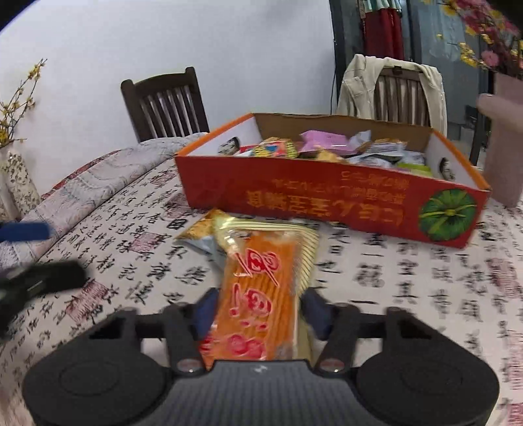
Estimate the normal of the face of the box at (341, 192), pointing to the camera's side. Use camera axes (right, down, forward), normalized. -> (-0.36, 0.58, -0.73)
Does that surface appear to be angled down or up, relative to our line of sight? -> down
